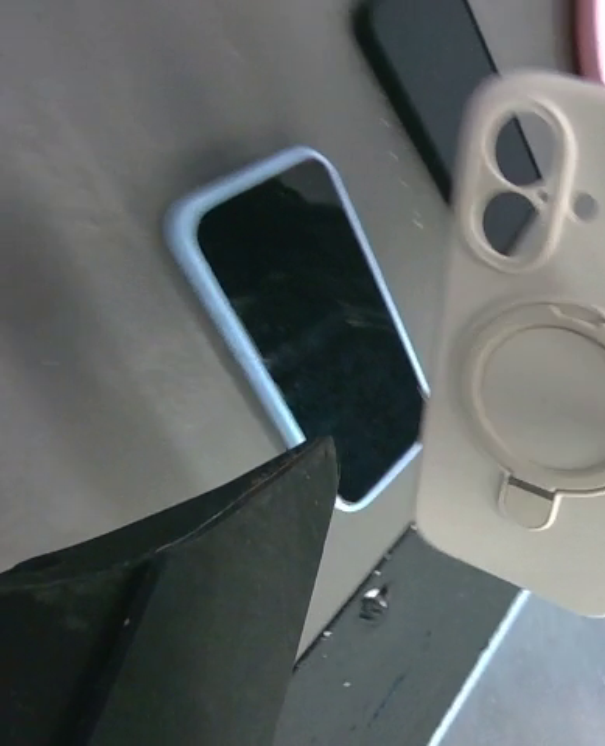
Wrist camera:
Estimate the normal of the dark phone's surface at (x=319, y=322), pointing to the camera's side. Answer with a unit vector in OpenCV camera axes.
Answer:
[0.59, 0.09, -0.81]
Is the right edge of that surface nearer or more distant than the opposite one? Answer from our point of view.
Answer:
more distant
